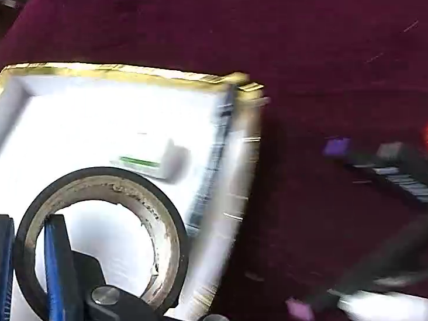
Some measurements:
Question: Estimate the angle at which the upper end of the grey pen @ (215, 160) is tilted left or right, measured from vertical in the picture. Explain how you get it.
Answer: Ends: upper (233, 83); lower (190, 236)
Result: Right by 16 degrees.

